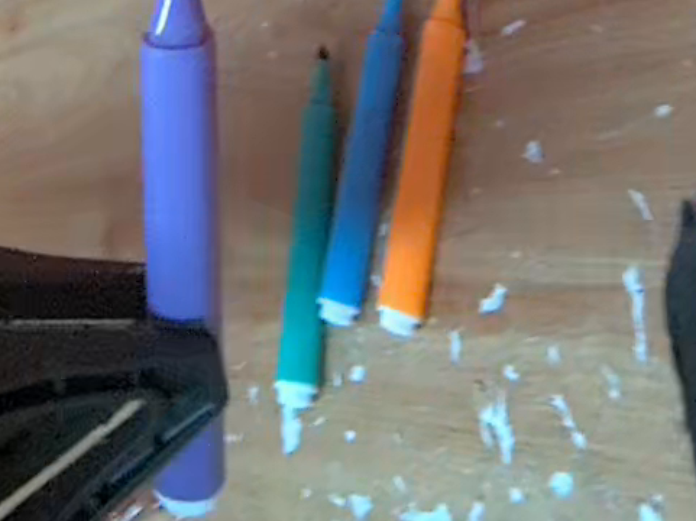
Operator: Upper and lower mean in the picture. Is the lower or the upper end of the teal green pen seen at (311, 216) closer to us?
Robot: lower
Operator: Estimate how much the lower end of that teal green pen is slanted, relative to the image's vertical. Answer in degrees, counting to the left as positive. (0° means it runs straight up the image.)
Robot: 5
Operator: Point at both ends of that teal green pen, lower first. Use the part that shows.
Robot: (293, 407) and (327, 49)
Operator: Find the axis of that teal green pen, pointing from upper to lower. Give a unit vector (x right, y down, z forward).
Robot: x=-0.10, y=0.97, z=-0.21
